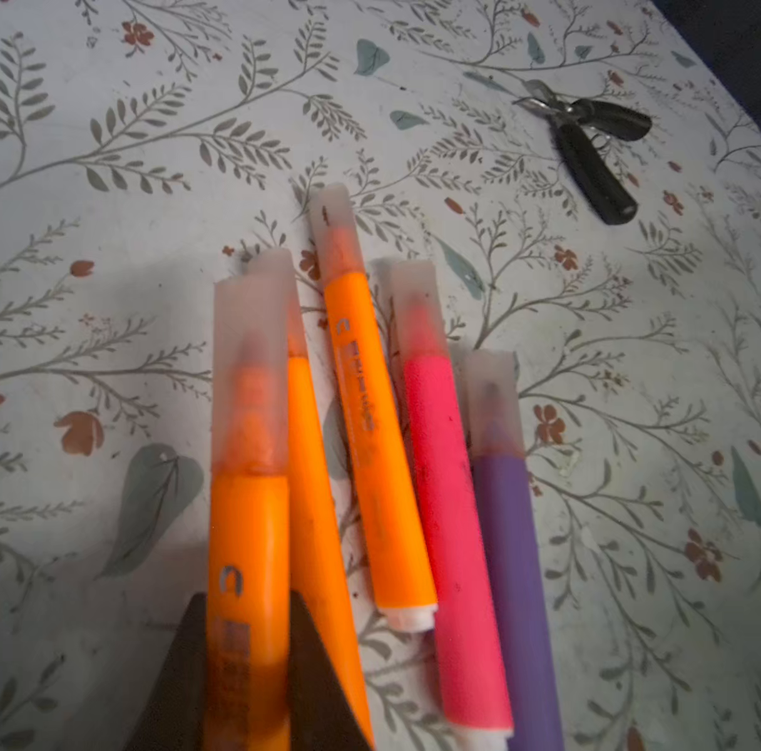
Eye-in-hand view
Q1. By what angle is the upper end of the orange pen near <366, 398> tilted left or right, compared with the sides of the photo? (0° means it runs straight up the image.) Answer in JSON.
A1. {"direction": "left", "degrees": 11}

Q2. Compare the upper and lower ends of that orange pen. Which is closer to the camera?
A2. the lower end

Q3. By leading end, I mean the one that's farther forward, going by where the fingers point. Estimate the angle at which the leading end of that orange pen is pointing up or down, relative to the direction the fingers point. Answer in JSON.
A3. {"direction": "up", "degrees": 43}

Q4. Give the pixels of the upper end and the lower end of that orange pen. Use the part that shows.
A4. <326, 186> and <410, 632>

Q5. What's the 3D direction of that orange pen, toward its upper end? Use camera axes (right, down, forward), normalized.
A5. x=-0.19, y=-0.93, z=0.30

